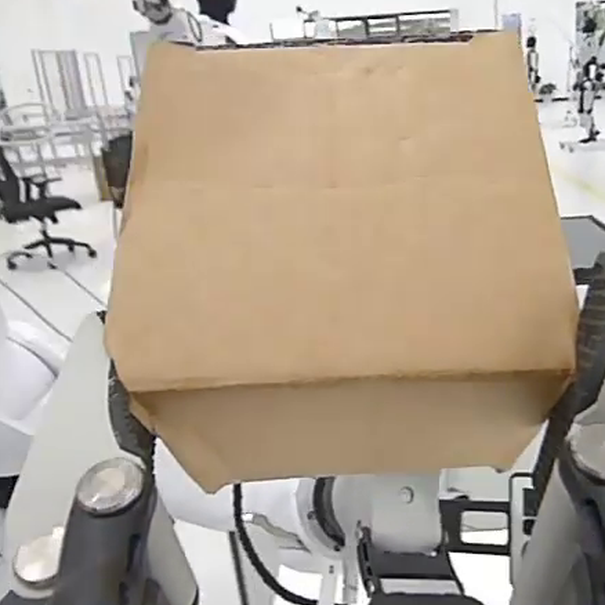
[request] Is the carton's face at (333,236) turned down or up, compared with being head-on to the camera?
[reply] Up
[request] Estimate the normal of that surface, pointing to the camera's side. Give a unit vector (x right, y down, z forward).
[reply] (-0.13, -0.42, -0.90)
